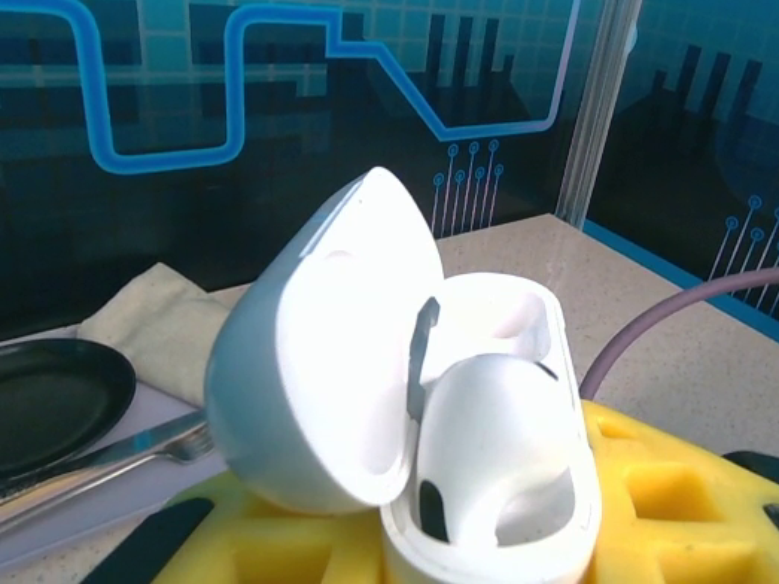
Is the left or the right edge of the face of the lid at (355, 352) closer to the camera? left
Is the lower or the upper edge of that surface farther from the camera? upper
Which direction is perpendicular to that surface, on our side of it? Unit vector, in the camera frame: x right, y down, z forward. (0.79, -0.38, -0.48)
